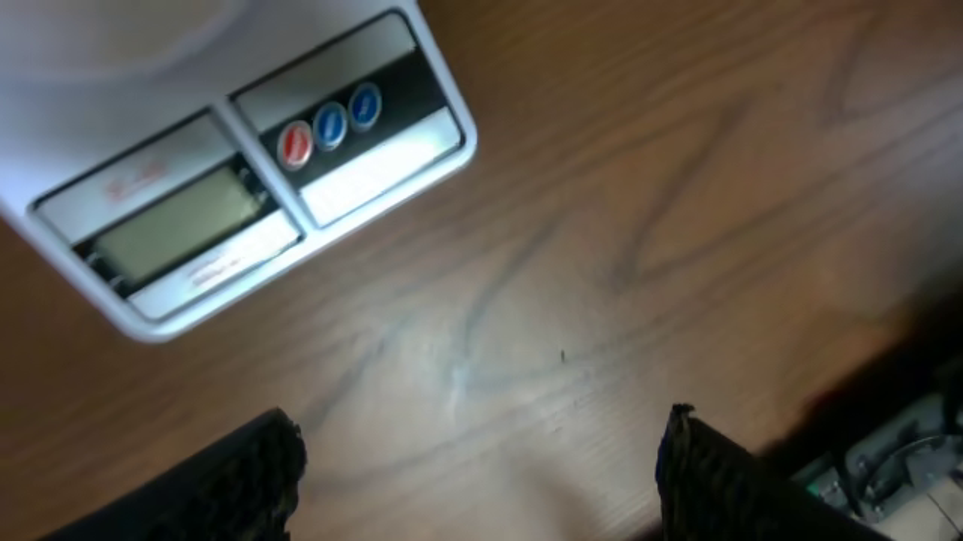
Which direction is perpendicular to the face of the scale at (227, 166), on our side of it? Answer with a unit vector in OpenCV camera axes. [0.28, 0.32, -0.90]
